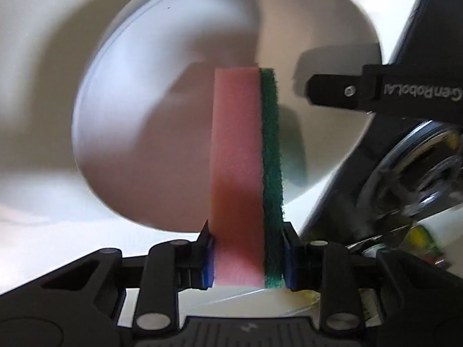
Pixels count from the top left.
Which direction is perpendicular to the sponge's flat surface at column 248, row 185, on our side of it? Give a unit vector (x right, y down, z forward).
(-0.07, -0.20, -0.98)
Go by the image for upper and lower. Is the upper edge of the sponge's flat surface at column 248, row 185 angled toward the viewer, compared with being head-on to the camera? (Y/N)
N
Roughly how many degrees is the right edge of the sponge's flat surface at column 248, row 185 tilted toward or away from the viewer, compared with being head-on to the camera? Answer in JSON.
{"direction": "toward", "degrees": 1}
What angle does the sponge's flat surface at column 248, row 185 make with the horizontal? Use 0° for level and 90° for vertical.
63 degrees
